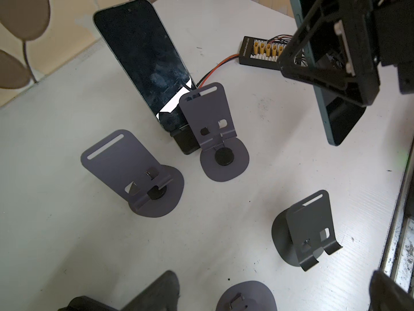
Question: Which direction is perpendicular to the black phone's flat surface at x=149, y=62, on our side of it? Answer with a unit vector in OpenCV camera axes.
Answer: x=0.19, y=0.17, z=-0.97

